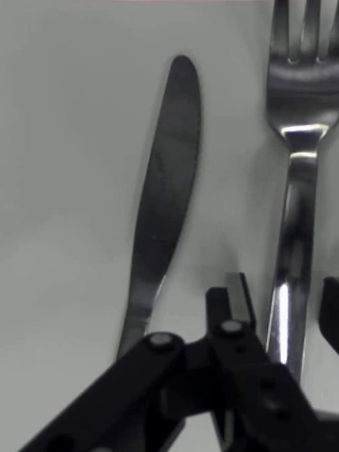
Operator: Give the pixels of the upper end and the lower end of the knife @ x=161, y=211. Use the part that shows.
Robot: x=194, y=58 and x=129, y=358
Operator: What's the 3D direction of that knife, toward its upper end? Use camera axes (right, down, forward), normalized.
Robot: x=0.21, y=-0.96, z=-0.20
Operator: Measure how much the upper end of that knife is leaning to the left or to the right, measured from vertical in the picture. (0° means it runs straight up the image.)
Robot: 12° right
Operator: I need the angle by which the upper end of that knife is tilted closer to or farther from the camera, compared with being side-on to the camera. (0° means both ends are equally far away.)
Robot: 11° closer
